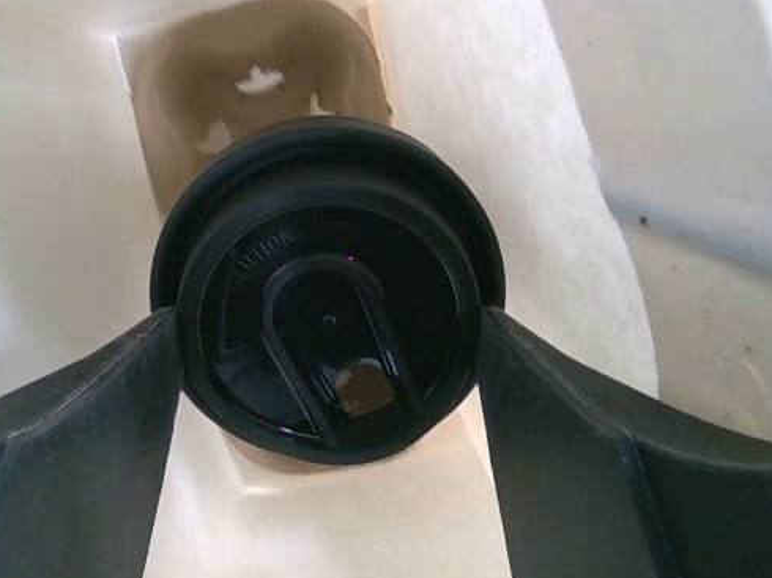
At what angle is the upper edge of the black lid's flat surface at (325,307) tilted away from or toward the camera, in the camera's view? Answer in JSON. {"direction": "toward", "degrees": 21}
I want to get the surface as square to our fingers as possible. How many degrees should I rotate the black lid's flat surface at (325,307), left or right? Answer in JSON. {"turn": "left", "degrees": 4}
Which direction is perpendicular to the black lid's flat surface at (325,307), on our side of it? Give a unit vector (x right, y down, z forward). [0.13, 0.33, -0.93]
